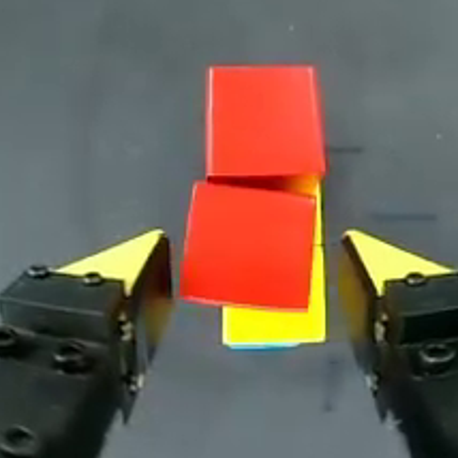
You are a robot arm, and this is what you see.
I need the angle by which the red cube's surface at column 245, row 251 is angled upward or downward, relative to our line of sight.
Up by 5°
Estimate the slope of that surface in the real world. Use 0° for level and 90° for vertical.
2°
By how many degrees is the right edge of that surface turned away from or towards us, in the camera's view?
Towards by 1°
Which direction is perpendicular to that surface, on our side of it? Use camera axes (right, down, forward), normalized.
x=-0.05, y=-0.13, z=-0.99
